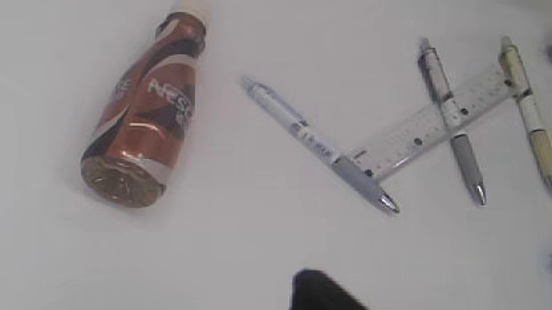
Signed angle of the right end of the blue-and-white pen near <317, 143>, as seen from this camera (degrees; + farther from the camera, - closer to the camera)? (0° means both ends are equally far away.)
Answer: -3
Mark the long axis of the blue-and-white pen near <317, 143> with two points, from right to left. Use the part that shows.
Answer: <396, 213> and <243, 77>
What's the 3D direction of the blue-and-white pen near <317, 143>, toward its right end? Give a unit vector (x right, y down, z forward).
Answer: x=0.73, y=0.68, z=-0.08
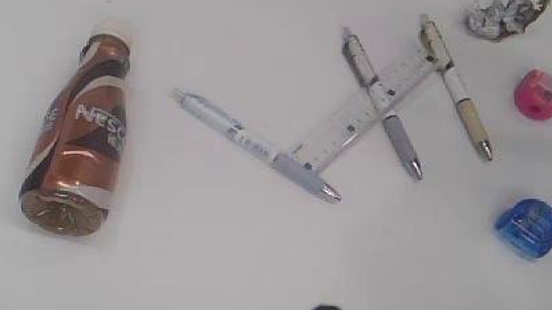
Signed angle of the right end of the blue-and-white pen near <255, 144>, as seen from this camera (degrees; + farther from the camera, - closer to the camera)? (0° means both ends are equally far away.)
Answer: -5
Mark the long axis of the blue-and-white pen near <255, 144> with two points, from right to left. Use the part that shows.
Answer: <339, 200> and <173, 90>
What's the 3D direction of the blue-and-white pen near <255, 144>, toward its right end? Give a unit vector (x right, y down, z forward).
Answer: x=0.82, y=0.56, z=-0.04
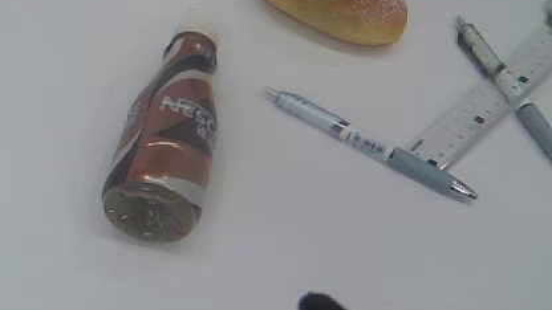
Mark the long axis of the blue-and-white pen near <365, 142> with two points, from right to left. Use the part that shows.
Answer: <475, 200> and <265, 89>
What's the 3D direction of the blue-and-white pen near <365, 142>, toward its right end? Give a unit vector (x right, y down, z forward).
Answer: x=0.84, y=0.50, z=-0.20
